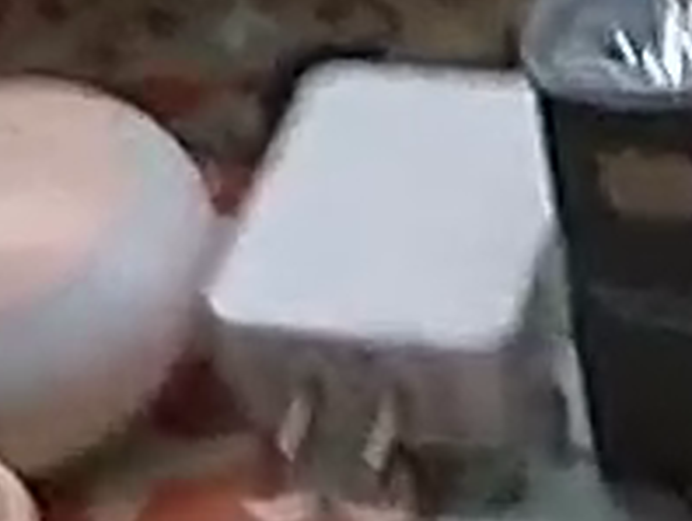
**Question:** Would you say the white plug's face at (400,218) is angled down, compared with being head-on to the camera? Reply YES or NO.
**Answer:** NO

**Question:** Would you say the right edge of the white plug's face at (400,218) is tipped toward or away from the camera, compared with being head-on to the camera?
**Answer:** toward the camera

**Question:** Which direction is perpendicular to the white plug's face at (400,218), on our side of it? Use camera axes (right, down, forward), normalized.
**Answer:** x=-0.19, y=-0.70, z=-0.69

